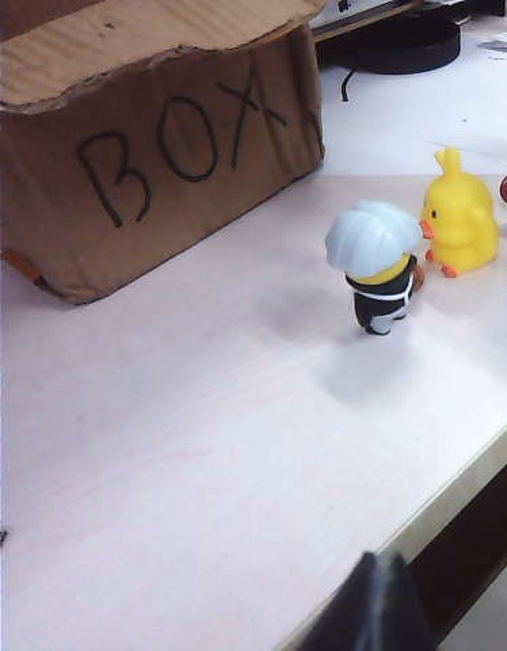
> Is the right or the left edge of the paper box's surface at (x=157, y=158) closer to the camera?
The left edge
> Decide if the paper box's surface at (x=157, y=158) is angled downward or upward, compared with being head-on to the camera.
Downward
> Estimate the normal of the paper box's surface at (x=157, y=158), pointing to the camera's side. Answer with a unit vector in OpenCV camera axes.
(0.64, 0.37, -0.67)
